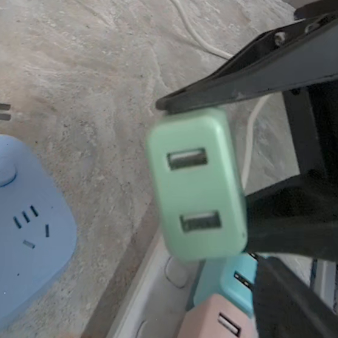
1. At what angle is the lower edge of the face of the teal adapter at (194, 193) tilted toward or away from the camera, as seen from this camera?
16° away
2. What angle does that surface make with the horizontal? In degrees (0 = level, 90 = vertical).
54°
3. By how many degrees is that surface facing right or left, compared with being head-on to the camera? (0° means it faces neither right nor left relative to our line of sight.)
4° left
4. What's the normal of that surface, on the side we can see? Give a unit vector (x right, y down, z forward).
(-0.12, 0.23, -0.97)
